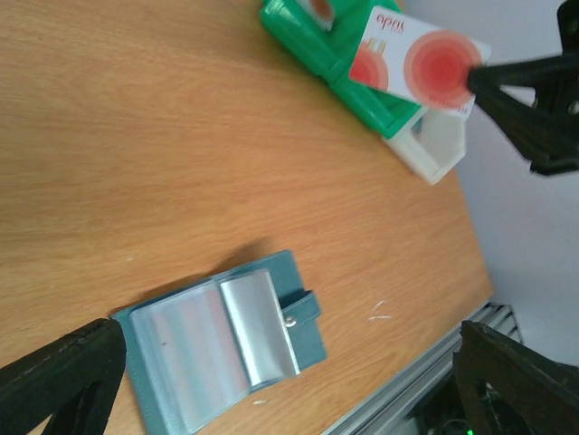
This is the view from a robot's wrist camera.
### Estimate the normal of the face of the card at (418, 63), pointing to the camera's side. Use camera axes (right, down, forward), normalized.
[-0.03, 0.03, -1.00]

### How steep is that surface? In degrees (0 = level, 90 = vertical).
45 degrees

